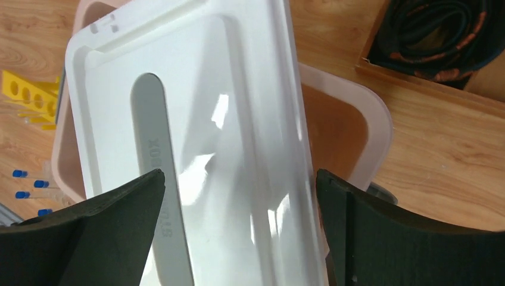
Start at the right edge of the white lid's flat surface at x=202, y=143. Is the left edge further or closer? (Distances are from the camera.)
further
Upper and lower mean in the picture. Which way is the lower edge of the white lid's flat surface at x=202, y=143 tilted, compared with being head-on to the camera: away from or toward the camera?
away
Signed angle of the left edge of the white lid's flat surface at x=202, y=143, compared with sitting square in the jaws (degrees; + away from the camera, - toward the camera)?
29
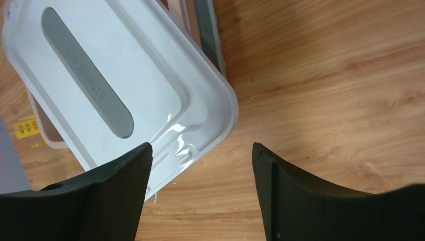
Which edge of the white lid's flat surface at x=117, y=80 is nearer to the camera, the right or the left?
right
